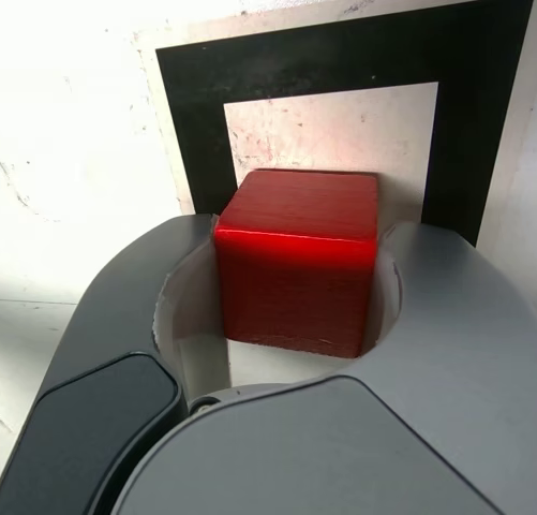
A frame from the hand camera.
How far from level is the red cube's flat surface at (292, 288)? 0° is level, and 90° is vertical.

8°

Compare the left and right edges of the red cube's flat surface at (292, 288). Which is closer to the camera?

the right edge

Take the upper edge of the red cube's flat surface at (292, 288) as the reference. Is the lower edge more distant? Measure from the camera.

yes

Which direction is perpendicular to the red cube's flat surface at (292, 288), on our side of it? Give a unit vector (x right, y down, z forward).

[-0.18, 0.50, -0.85]

